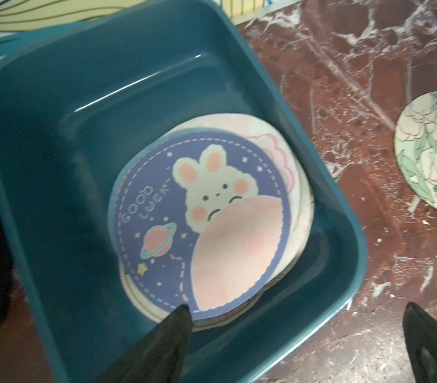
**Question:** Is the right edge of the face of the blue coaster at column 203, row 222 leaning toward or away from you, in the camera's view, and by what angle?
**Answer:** Toward by 20 degrees

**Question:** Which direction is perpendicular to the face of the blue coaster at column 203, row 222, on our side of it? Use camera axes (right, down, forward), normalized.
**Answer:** x=-0.28, y=-0.19, z=-0.94

